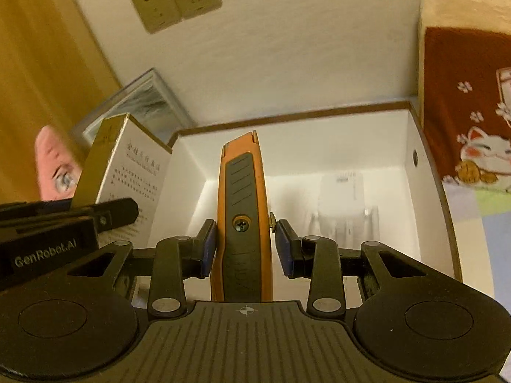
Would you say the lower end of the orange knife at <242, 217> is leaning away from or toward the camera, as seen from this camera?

toward

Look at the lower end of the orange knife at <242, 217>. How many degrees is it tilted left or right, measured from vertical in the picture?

right by 2°

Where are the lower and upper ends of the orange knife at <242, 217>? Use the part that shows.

<245, 302> and <240, 131>

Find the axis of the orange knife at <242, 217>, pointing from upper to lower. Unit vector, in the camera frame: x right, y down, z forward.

[0.05, 0.84, -0.54]

